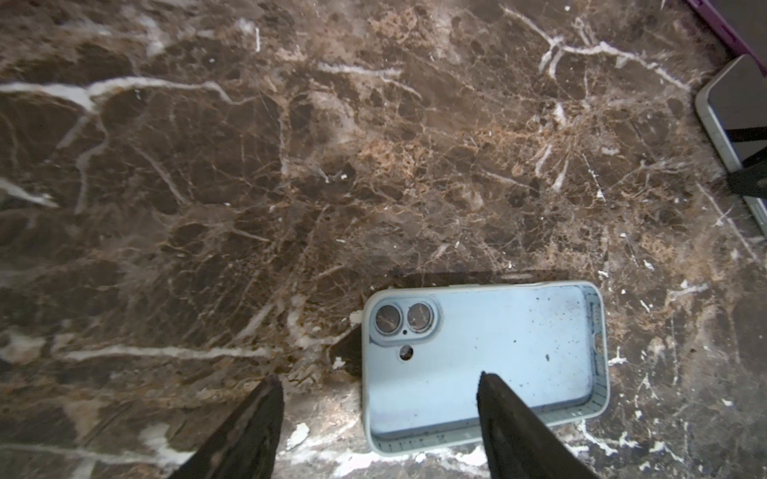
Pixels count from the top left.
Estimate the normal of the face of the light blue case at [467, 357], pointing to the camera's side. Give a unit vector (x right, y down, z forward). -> [0.23, -0.07, -0.97]
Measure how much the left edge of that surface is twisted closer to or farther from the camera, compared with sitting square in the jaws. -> closer to the camera by 12 deg
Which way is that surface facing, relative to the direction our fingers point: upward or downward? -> upward
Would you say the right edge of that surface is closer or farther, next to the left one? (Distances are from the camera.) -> farther
